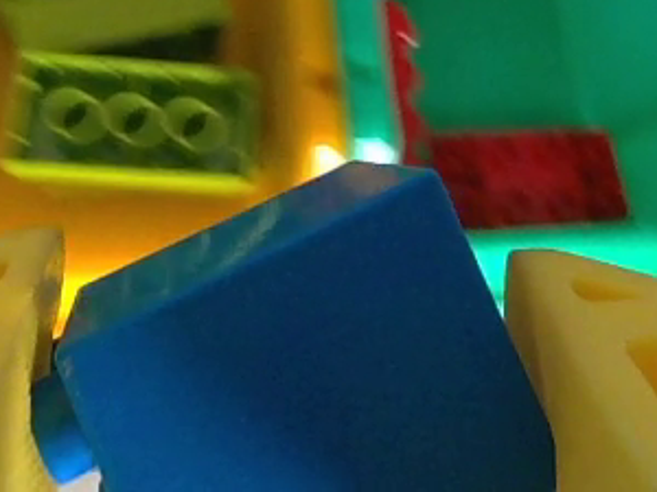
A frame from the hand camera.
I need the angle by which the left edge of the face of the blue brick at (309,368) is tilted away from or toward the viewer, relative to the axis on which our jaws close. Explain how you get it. Normal (right, down, forward): (0.16, 0.19, -0.97)
Line between the fingertips: (1.00, 0.00, 0.04)
Result: toward by 7 deg
